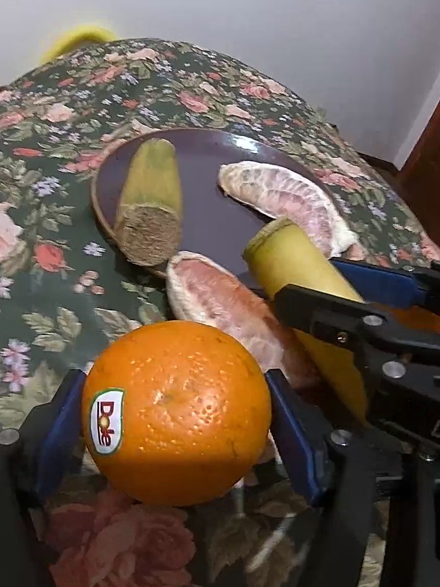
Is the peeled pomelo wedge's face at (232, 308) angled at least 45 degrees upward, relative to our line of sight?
No
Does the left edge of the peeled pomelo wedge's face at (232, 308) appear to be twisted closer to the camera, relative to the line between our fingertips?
Yes
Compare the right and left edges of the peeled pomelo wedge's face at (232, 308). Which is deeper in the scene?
Right
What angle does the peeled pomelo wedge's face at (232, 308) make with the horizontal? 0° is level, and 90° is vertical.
6 degrees
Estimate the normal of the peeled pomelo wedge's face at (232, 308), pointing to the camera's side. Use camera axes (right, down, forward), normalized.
(0.29, -0.52, -0.80)
